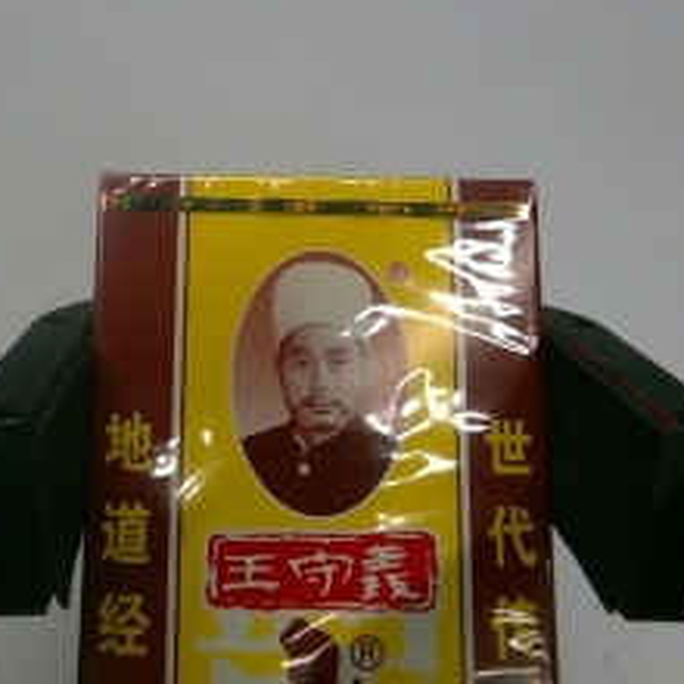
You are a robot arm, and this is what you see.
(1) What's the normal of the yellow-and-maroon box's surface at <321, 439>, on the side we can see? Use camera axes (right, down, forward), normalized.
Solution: x=0.15, y=-0.13, z=-0.98
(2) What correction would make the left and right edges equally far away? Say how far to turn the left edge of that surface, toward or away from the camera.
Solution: turn it away from the camera by 7°
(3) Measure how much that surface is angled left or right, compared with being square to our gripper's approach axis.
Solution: right by 1°
